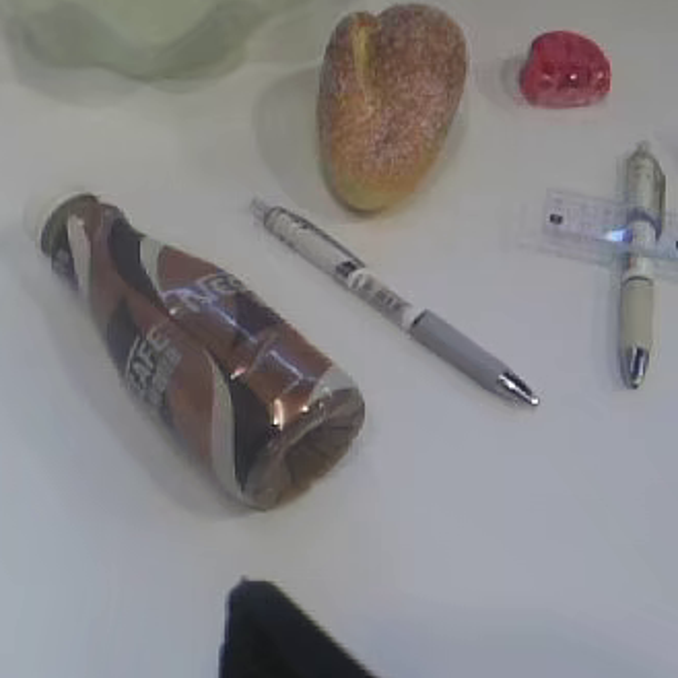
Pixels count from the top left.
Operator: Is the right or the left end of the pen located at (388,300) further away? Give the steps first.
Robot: Ends: right (535,406); left (253,202)
Axis, left to right (right, down, forward): (0.73, 0.60, -0.33)
Result: The left end.
